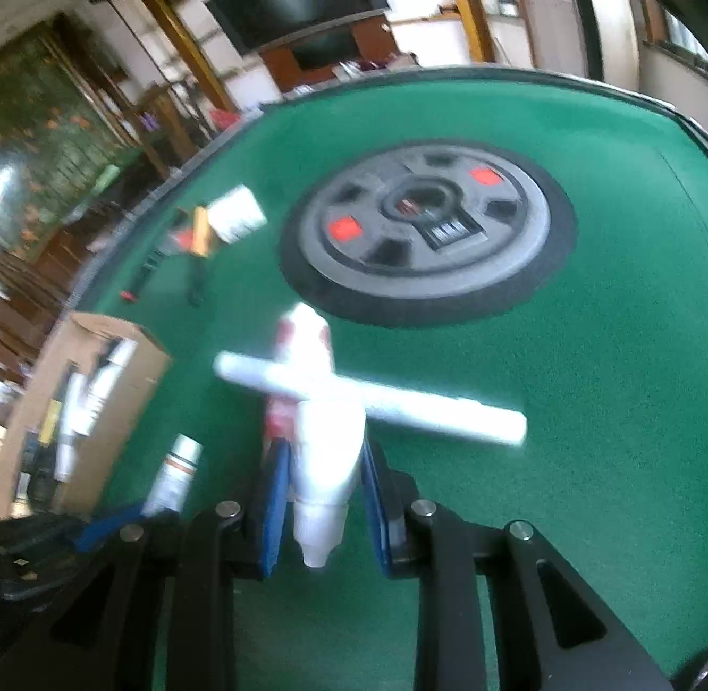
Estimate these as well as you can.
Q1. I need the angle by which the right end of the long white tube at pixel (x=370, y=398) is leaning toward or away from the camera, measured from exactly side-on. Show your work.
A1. Ends: right (x=526, y=430); left (x=214, y=360)
Axis, left to right (right, down, forward): (0.96, 0.18, -0.23)
Result: Toward the camera by 11 deg.

